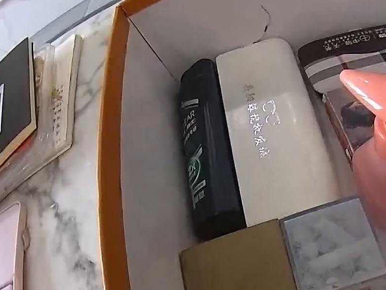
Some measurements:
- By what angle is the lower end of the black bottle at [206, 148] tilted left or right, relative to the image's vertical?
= right by 9°
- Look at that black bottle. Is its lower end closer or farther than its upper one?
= closer
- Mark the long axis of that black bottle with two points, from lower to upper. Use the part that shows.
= [221, 237] and [194, 60]
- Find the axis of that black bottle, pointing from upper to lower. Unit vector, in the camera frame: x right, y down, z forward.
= (0.12, 0.80, -0.58)
